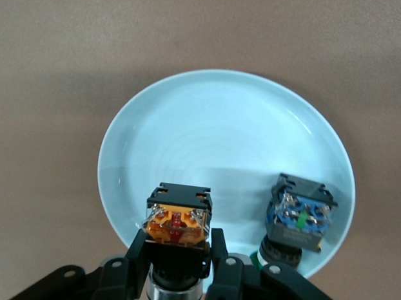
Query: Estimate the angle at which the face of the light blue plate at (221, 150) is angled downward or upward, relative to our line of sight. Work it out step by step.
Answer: Normal (right, down, forward): (-0.20, 0.35, -0.91)
Result: downward by 21 degrees
